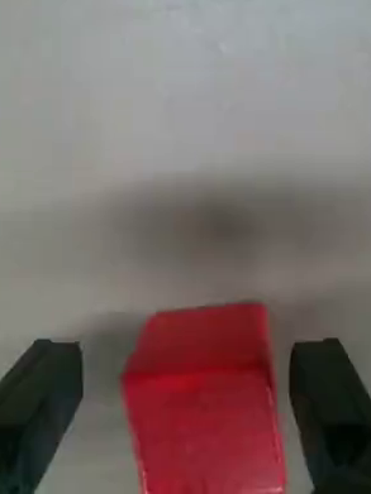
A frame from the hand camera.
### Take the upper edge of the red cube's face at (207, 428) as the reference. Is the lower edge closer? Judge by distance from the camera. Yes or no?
No.

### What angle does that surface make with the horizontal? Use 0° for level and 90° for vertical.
0 degrees.

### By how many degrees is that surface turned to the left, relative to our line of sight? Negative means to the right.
5

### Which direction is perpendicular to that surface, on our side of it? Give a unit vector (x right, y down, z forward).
x=-0.12, y=0.25, z=-0.96

